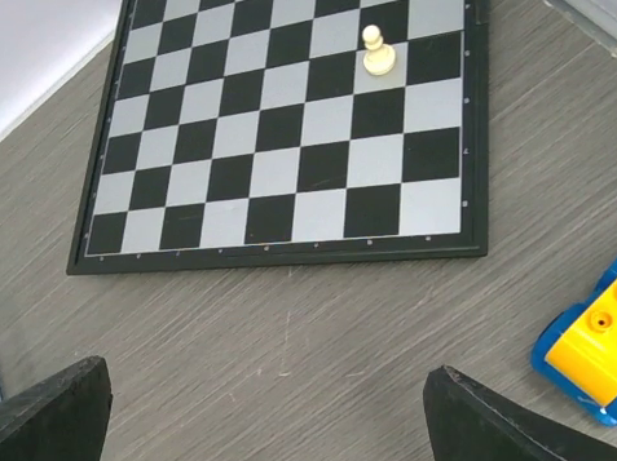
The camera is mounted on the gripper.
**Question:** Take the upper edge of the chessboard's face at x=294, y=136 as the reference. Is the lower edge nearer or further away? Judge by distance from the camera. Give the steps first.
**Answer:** Normal (right, down, forward): [-0.36, -0.39, -0.85]
Result: nearer

